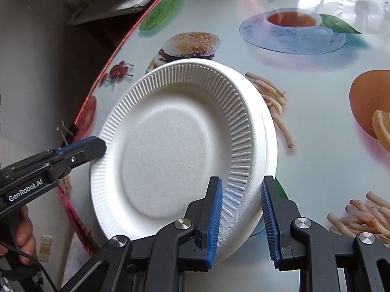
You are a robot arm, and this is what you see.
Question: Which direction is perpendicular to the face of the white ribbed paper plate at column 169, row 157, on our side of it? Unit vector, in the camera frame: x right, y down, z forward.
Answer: [-0.53, -0.24, -0.81]

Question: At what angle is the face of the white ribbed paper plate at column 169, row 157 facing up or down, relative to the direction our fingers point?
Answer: Up by 35 degrees

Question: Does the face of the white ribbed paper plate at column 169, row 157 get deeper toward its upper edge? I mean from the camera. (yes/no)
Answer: Yes

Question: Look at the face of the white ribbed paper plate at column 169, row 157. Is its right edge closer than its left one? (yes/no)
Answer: Yes

